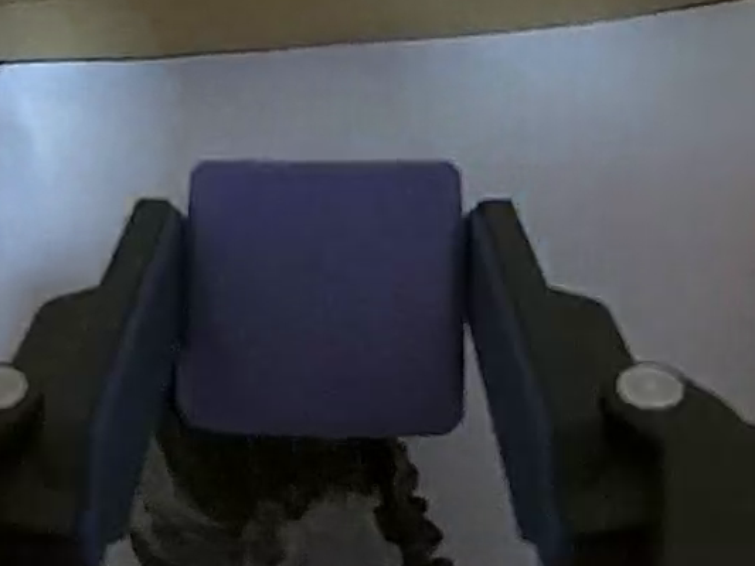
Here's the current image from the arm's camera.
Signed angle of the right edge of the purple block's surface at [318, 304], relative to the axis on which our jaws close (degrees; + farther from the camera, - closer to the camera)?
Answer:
-6
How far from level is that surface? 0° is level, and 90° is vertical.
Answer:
42 degrees
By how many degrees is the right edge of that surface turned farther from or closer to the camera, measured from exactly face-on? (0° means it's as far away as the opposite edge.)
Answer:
5 degrees closer to the camera
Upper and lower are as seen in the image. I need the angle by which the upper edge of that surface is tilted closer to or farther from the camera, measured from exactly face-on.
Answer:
9 degrees closer to the camera
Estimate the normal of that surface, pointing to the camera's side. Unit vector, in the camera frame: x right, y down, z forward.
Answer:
x=-0.02, y=0.12, z=-0.99
